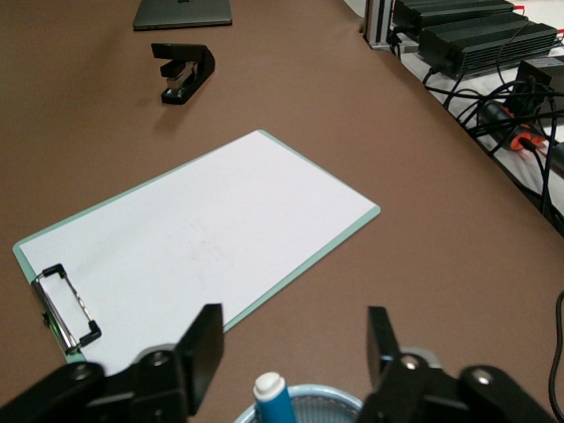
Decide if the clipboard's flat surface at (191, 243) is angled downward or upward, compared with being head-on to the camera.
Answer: up
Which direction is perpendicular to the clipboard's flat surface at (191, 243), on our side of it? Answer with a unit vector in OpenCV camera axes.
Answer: (-0.05, -0.71, -0.70)
